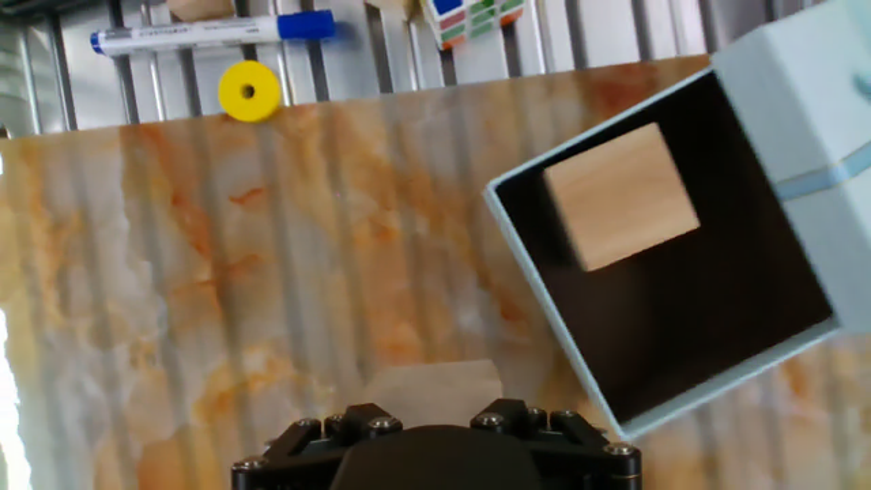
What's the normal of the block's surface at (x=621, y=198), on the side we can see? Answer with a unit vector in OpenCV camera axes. x=-0.05, y=0.02, z=-1.00
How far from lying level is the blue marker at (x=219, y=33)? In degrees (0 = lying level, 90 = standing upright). 0 degrees.
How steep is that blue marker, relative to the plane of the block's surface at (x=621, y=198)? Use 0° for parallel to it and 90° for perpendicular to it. 0 degrees.
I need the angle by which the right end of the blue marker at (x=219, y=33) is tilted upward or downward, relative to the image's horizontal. 4 degrees upward.
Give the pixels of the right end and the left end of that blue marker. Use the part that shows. (x=334, y=24) and (x=91, y=44)
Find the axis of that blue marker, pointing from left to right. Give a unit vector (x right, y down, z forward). x=1.00, y=-0.07, z=-0.04
